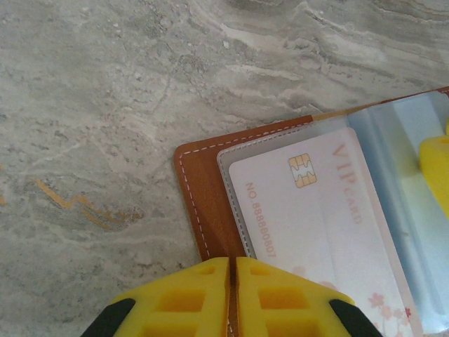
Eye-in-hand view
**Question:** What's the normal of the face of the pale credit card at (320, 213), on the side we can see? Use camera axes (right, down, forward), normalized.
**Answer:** (0.14, -0.13, -0.98)

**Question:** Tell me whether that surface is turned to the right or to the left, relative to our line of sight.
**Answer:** To the right.

